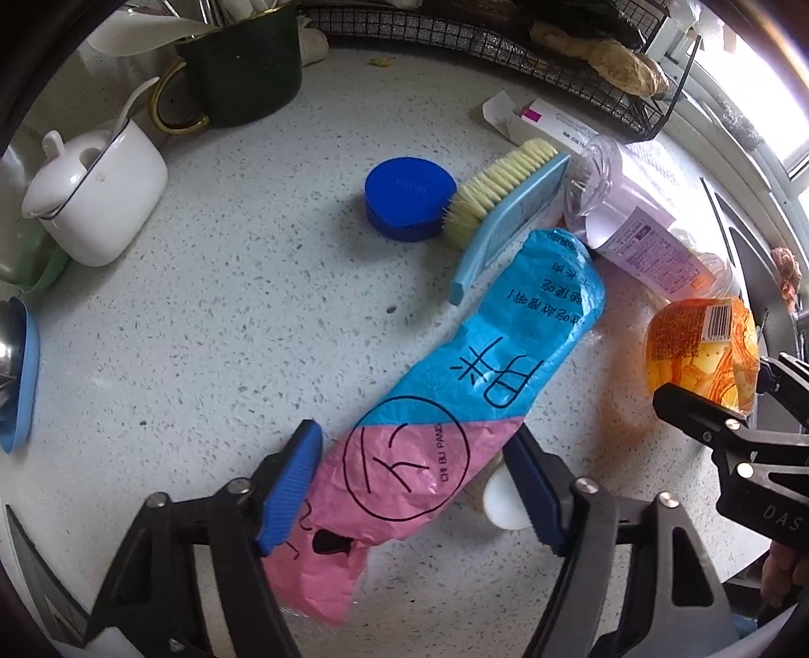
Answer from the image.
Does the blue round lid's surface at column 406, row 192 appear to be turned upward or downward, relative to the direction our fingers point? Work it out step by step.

Normal (right, down, forward): (0.08, -0.25, -0.97)
Fingers: (0.00, -0.23, 0.97)
Result: up

